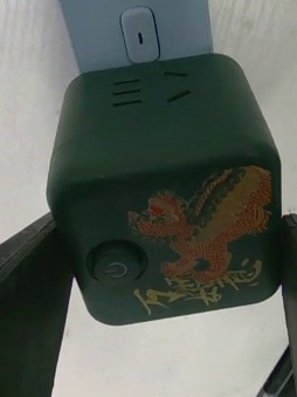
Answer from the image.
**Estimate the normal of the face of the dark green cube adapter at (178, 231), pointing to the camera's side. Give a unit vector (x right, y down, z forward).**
x=0.03, y=0.54, z=-0.84

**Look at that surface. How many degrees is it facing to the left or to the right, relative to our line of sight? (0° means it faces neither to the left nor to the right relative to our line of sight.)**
To the right by 5°.

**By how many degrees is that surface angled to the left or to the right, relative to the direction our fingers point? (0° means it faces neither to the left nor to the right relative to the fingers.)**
To the right by 7°.

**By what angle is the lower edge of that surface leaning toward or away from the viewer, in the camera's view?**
Away from the viewer by 36°.

